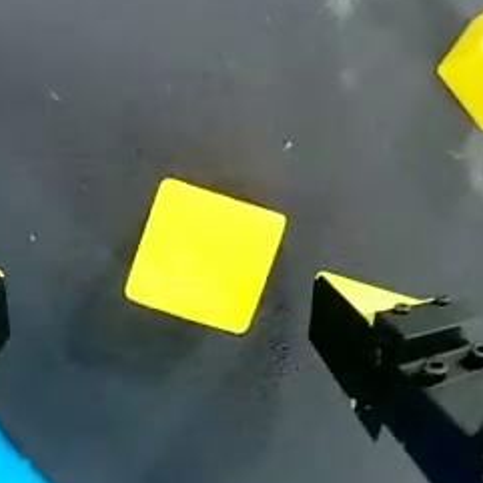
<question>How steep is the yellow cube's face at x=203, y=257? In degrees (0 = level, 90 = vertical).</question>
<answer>4°.</answer>
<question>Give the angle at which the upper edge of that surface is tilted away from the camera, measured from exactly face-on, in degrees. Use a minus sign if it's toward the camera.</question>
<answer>-7</answer>
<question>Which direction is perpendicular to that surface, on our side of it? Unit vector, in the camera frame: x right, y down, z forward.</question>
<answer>[0.17, 0.08, -0.98]</answer>
